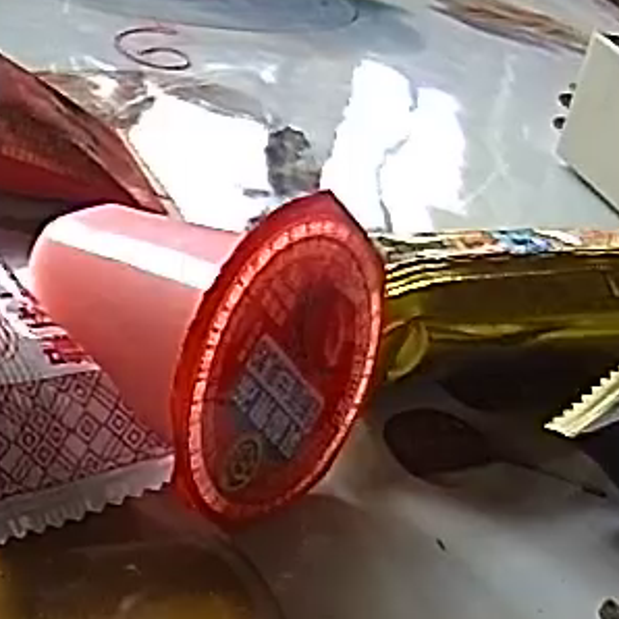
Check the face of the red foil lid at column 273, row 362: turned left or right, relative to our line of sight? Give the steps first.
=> Normal (right, down, forward): x=0.80, y=0.30, z=-0.53
Result: Right
